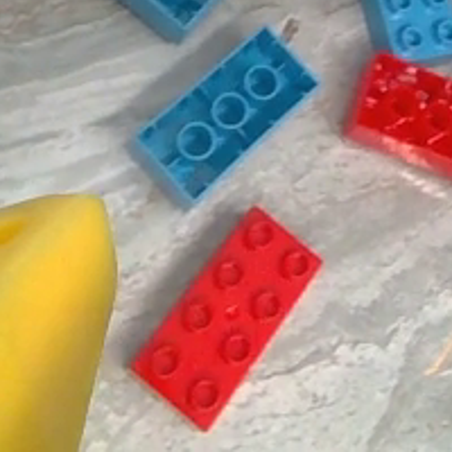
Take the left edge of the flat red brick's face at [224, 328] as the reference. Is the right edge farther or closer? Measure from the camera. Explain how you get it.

Normal (right, down, forward): x=0.20, y=-0.13, z=-0.97
Result: farther

